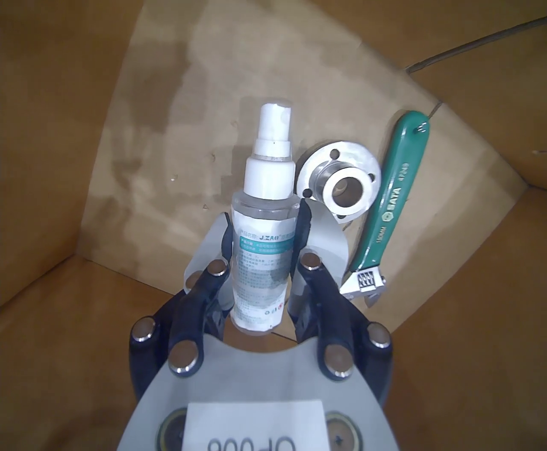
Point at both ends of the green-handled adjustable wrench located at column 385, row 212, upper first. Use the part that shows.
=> column 416, row 111 and column 353, row 301
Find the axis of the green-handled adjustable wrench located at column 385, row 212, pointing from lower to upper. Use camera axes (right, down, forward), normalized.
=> x=0.12, y=-0.90, z=-0.41
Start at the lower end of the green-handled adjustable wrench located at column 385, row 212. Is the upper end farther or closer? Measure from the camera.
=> Closer
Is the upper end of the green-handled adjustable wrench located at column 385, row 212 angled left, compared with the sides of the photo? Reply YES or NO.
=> NO
